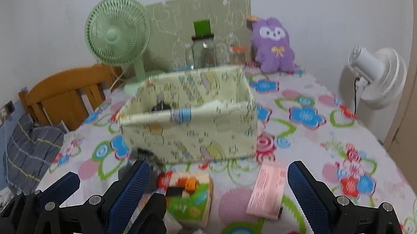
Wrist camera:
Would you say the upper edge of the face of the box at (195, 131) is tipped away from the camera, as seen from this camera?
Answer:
no
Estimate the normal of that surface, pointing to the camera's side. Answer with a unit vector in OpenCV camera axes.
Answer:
(0.00, 0.57, -0.82)
